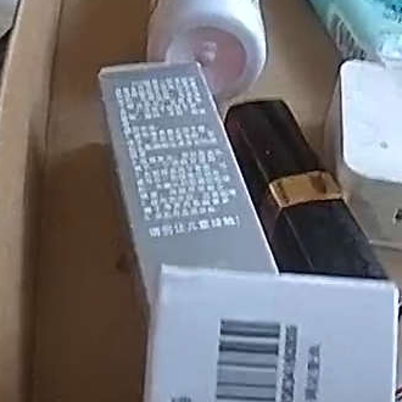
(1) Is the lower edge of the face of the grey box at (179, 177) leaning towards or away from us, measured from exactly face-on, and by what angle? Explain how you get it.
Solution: Normal (right, down, forward): x=0.06, y=-0.68, z=-0.73
Result: 45 deg towards us
